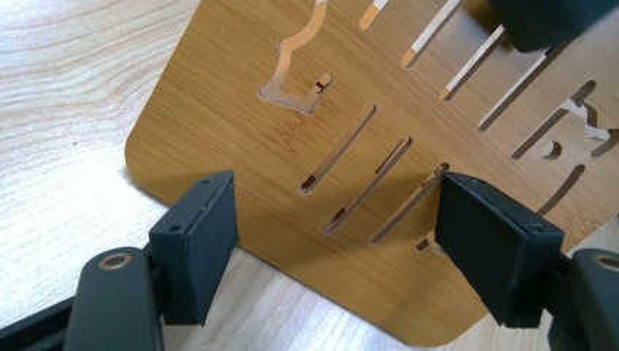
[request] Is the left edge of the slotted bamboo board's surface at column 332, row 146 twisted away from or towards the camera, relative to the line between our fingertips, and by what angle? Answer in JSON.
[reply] {"direction": "towards", "degrees": 1}
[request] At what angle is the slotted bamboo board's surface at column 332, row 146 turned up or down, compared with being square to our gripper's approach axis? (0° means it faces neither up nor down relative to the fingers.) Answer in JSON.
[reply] {"direction": "down", "degrees": 2}
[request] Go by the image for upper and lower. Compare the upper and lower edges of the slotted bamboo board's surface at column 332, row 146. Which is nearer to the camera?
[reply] The upper edge
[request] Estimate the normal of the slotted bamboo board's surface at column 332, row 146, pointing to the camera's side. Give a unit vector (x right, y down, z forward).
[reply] [0.01, 0.33, -0.94]
